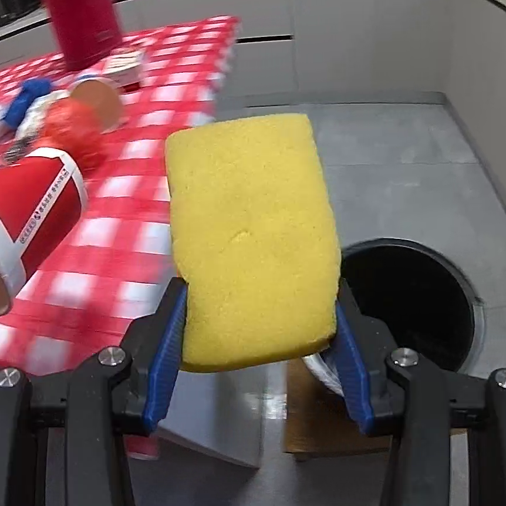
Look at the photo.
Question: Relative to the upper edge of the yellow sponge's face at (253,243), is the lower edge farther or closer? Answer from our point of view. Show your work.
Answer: Normal (right, down, forward): (-0.09, -0.42, -0.90)
Result: closer

